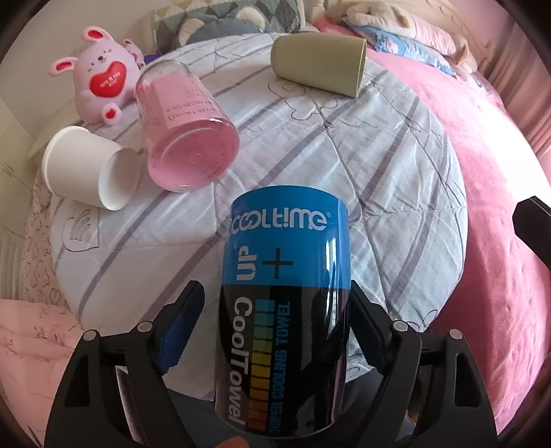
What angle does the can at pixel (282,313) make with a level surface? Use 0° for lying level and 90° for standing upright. 1 degree.
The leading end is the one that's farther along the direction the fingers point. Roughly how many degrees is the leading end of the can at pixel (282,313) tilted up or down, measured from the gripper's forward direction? 53 degrees up.
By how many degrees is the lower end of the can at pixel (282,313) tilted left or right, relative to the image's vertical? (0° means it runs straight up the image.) 6 degrees left.
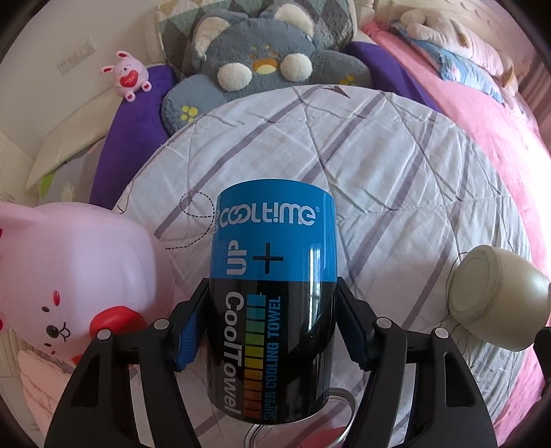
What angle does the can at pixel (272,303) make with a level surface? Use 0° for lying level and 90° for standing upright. 4 degrees.
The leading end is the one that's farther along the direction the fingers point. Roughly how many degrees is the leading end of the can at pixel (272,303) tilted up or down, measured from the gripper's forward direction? 61 degrees up.
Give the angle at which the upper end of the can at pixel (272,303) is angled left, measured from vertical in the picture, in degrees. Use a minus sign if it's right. 0
